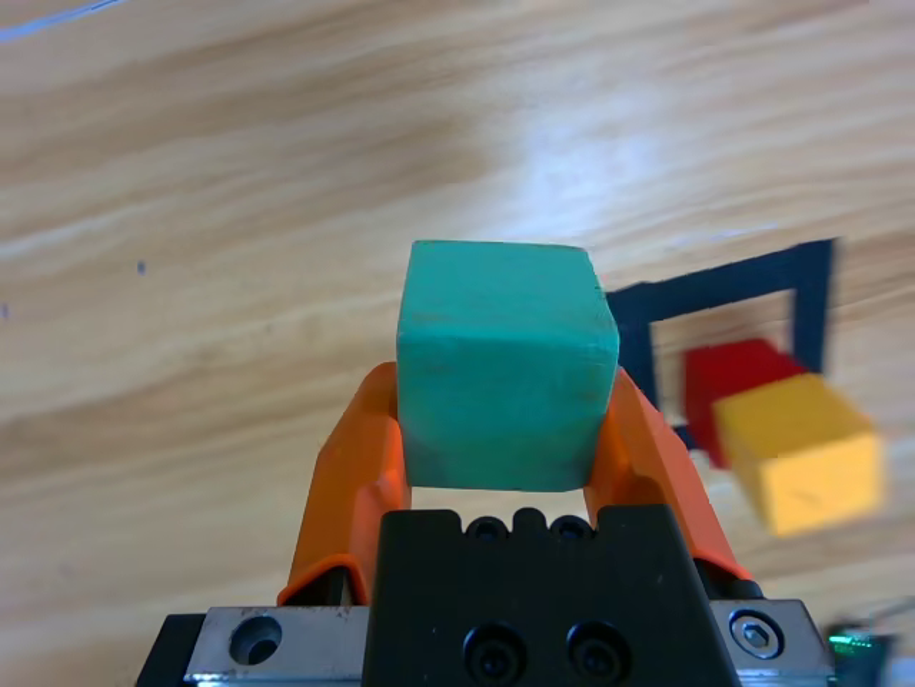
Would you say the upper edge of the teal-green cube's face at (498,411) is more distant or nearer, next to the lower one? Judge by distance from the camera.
Nearer

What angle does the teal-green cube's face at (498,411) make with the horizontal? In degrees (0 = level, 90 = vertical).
6°

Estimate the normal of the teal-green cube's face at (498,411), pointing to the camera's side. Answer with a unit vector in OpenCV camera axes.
[-0.04, 0.55, -0.84]

